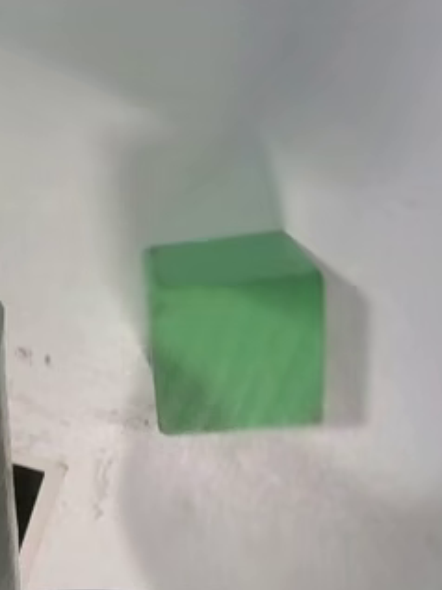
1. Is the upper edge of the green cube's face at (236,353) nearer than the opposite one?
yes
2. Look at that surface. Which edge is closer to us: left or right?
left
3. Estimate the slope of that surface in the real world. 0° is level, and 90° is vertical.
1 degree
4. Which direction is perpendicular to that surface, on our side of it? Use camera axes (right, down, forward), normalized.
[0.13, 0.31, -0.94]
